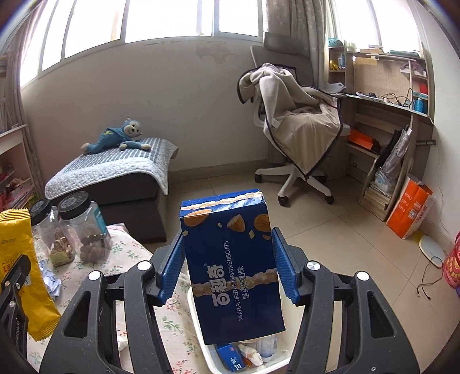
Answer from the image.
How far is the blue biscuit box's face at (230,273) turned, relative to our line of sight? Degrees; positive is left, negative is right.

-1

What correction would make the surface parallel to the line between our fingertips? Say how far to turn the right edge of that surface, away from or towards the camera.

turn it 1 degree towards the camera

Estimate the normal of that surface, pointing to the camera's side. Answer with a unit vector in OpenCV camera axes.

[0.02, -0.26, -0.97]

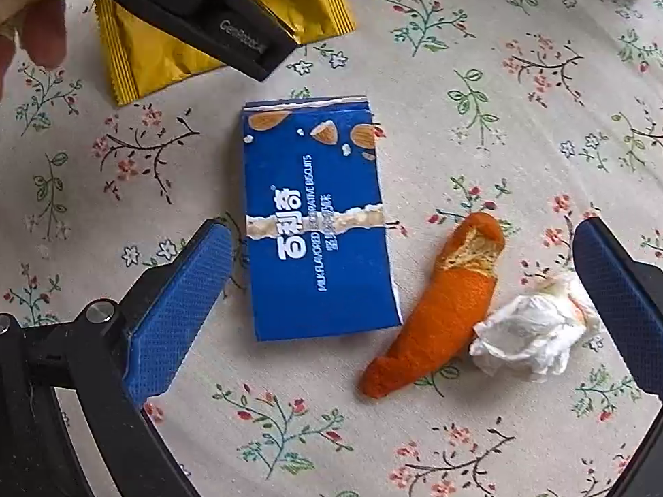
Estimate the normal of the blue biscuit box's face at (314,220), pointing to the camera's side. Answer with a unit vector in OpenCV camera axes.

[0.03, -0.12, -0.99]

